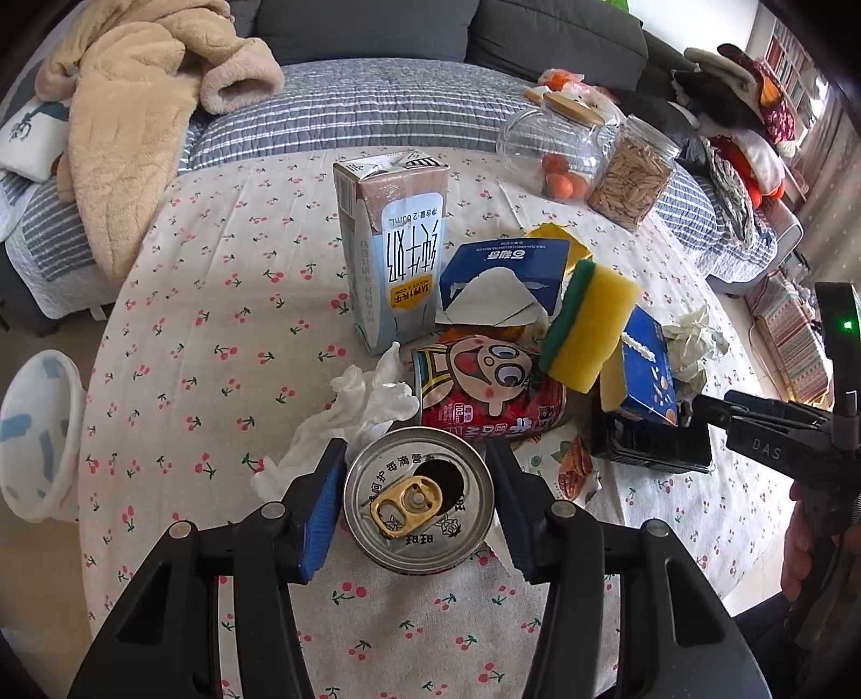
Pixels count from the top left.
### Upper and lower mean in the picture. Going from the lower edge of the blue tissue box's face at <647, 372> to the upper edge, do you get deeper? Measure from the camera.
yes

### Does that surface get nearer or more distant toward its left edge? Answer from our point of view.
nearer

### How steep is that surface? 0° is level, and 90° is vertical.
7°

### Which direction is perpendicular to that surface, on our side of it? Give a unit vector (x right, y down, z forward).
x=0.27, y=-0.50, z=-0.82

